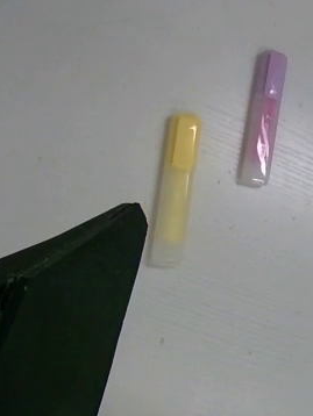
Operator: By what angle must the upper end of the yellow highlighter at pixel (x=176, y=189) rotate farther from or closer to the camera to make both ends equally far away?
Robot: turn it closer to the camera by 3 deg
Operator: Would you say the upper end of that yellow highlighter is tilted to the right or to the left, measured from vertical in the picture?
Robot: right
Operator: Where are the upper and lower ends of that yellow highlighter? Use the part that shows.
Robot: (x=187, y=113) and (x=165, y=267)
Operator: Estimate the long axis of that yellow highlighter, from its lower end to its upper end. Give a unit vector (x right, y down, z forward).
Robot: x=0.13, y=-0.99, z=0.00
